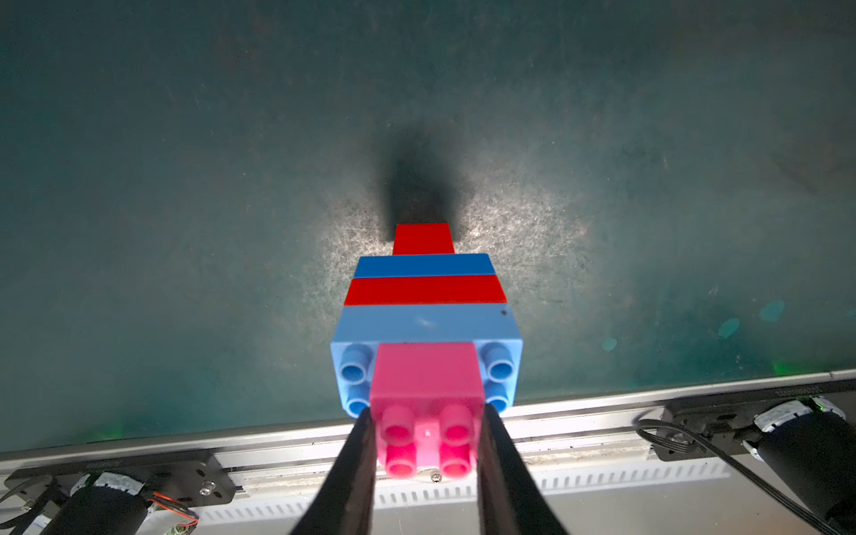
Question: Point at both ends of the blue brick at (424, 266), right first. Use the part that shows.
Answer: (494, 264) and (354, 267)

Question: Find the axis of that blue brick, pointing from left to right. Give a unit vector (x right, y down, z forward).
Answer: (1.00, -0.02, 0.08)

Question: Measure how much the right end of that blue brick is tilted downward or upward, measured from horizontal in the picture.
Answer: 1 deg up

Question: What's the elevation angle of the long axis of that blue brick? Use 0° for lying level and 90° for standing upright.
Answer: 4 deg

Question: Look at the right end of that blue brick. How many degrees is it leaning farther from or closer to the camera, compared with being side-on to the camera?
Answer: 4 deg farther

